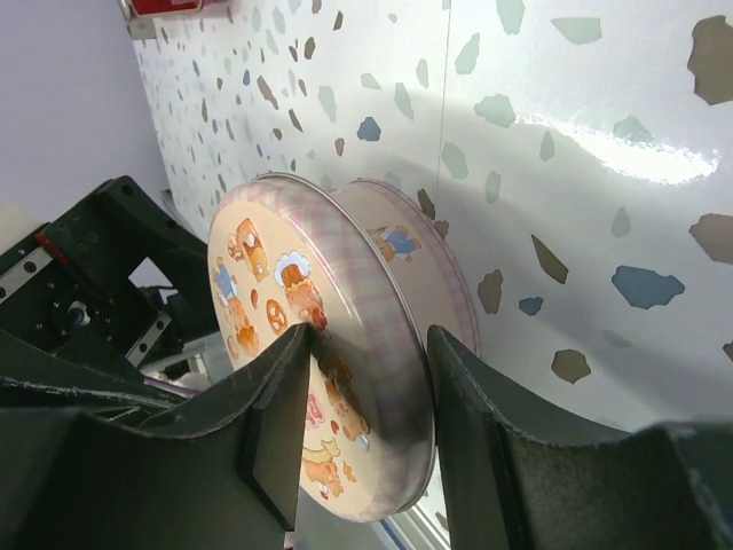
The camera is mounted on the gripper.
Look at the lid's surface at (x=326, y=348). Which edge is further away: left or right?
The left edge
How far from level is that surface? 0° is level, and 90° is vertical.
11 degrees
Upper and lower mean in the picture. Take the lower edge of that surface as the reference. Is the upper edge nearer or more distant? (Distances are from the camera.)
Nearer
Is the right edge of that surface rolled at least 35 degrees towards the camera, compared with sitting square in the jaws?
Yes
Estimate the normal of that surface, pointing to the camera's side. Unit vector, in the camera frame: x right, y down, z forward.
[-0.74, 0.23, -0.63]
